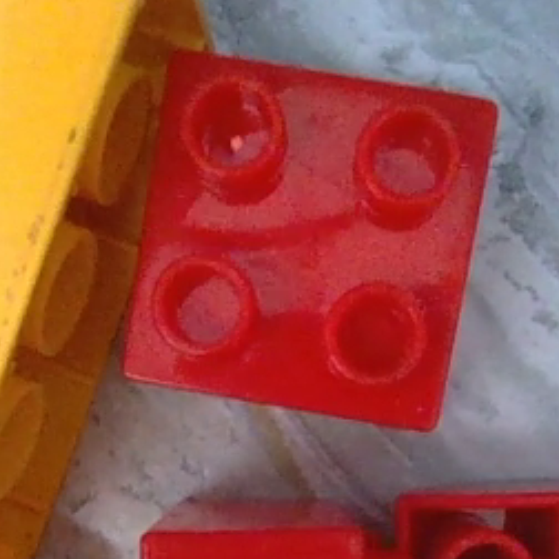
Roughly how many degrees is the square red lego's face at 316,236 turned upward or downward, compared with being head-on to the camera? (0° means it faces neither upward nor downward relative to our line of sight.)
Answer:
Upward by 11 degrees.
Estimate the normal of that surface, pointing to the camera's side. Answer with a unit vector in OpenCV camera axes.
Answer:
(-0.01, -0.15, -0.99)
